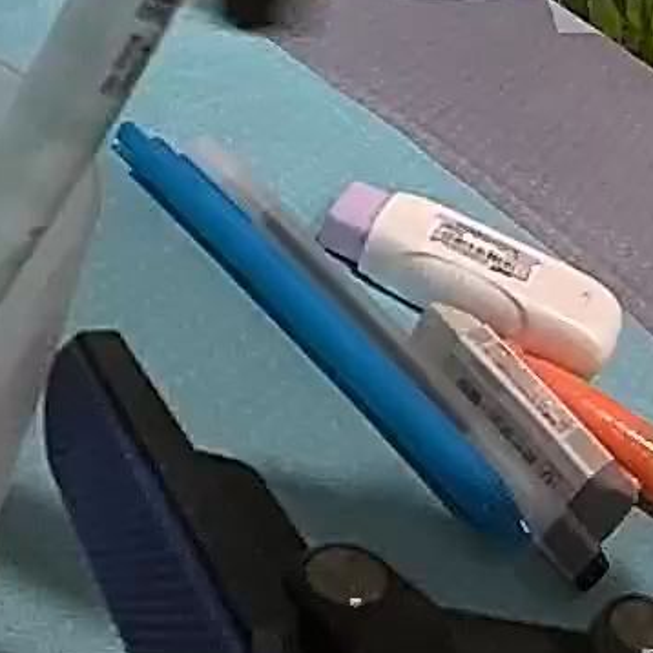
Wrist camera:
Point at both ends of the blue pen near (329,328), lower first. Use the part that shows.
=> (522,541) and (124,121)
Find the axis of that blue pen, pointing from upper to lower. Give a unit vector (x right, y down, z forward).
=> [0.65, 0.65, -0.38]
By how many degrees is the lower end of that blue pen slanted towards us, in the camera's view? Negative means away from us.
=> 24
